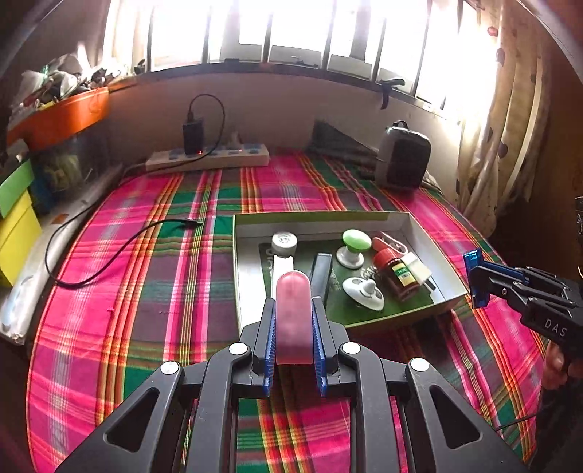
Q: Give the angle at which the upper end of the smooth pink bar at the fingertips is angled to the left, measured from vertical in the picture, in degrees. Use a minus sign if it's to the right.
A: 0
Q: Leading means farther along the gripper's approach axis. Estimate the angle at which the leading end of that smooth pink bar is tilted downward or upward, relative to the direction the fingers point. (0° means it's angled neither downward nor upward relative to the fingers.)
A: 45° upward.
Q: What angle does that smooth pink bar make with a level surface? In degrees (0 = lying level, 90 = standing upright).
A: 17°.
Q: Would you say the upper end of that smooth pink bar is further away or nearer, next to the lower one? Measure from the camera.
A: Further away.
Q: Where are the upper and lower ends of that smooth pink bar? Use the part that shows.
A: (293, 270) and (293, 364)
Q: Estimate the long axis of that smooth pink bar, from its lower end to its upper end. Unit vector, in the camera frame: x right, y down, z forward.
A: x=0.01, y=-0.84, z=0.54
